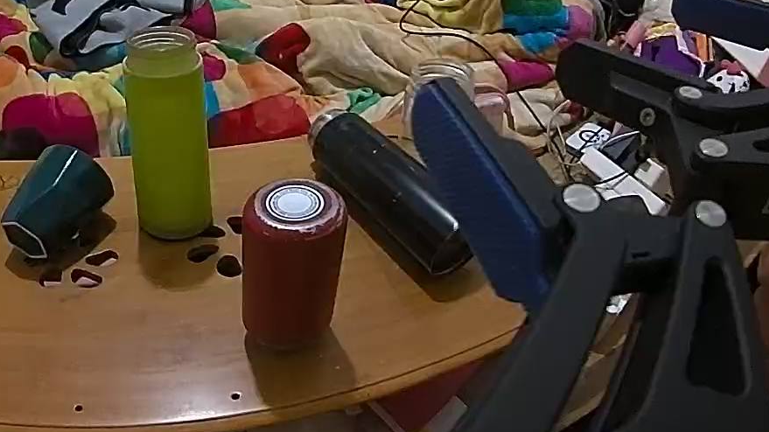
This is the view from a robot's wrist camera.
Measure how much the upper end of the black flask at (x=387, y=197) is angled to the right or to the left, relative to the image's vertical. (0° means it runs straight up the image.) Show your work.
Ends: upper (x=321, y=116); lower (x=452, y=275)
Result: 39 degrees to the left
